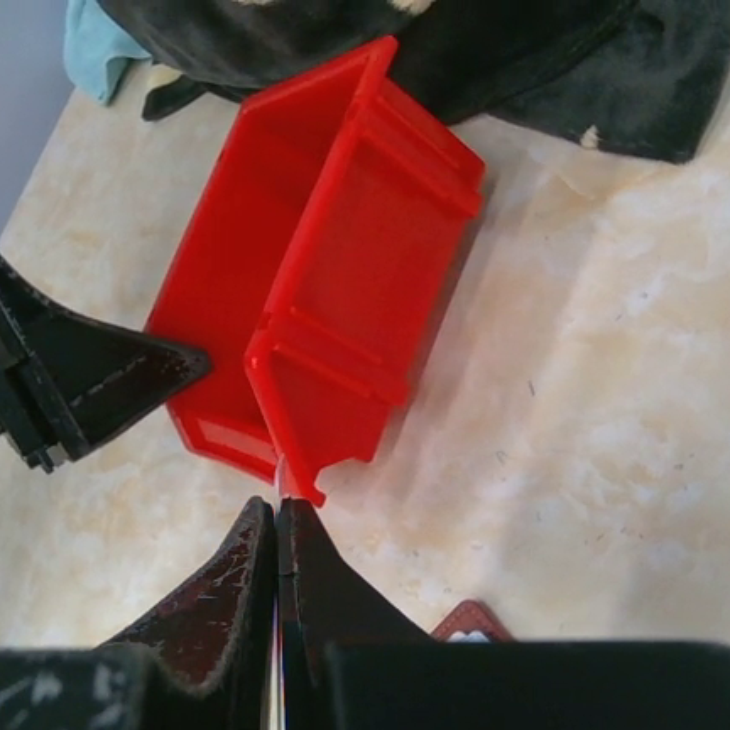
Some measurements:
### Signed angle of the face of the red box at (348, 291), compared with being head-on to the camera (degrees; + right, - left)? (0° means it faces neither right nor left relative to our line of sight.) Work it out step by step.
Normal (right, down, forward): x=0.71, y=0.12, z=-0.69
Result: 44

